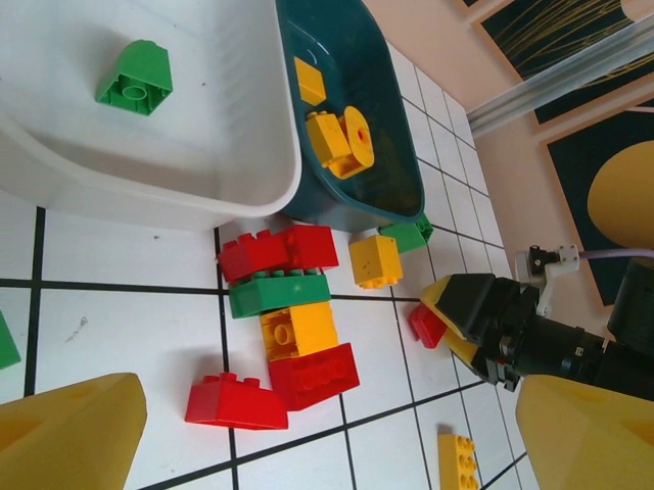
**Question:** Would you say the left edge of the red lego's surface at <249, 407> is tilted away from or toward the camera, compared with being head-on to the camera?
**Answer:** Toward

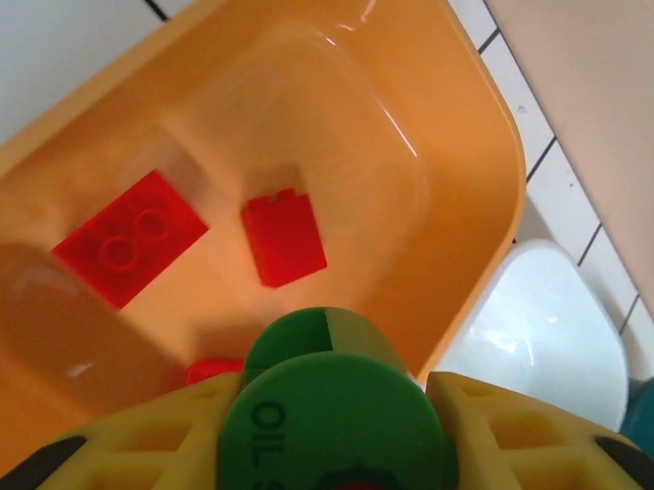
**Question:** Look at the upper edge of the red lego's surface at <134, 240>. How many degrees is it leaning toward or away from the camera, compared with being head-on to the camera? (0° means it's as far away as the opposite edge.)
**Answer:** Toward by 4 degrees

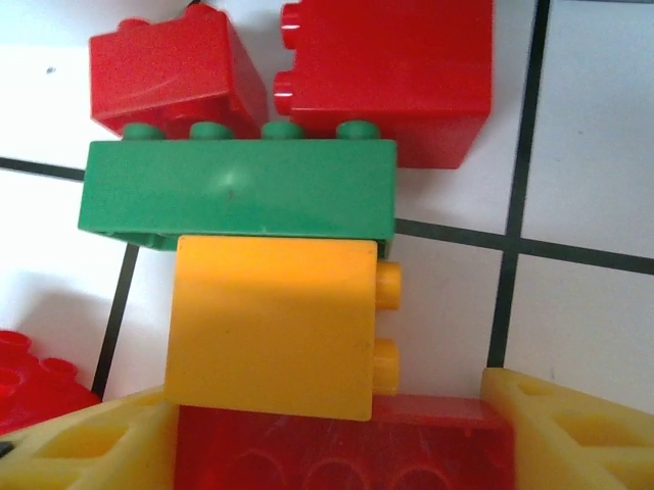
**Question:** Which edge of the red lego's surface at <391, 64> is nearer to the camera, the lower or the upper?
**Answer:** Lower

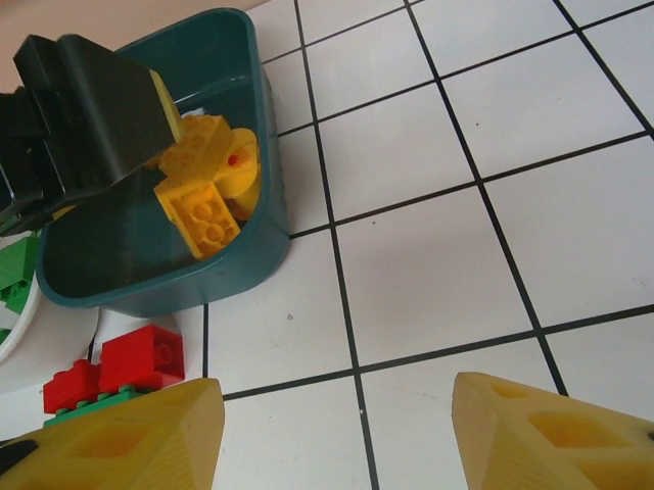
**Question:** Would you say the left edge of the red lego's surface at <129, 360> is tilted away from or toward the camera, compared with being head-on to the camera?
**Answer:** Away

